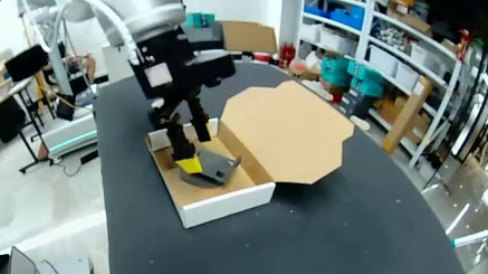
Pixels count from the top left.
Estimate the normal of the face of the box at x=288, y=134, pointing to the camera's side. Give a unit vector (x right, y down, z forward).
x=-0.25, y=-0.66, z=-0.70

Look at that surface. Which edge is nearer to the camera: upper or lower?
The lower edge

